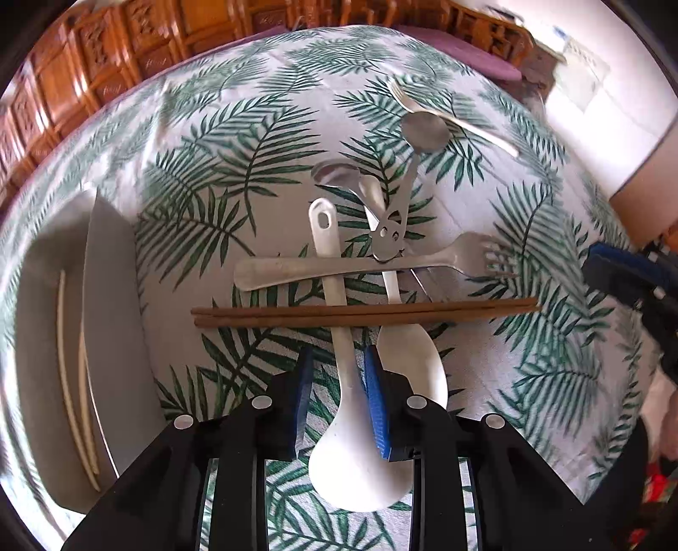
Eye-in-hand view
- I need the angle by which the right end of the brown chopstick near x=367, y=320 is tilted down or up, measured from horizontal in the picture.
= 2° up
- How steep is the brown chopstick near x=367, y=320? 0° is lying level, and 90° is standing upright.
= 2°
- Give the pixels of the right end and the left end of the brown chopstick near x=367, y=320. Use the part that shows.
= x=539, y=308 and x=194, y=321
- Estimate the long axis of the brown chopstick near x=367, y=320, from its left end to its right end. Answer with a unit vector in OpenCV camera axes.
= x=1.00, y=-0.03, z=-0.01
